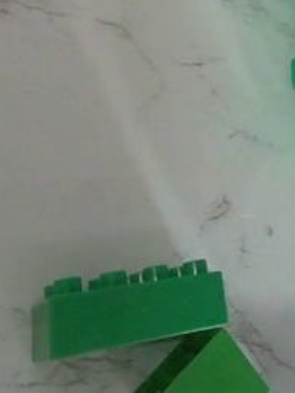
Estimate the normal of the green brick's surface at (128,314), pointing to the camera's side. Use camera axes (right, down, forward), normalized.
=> (0.31, -0.21, -0.93)
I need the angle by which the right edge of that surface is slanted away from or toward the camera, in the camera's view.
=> Away from the camera by 17°
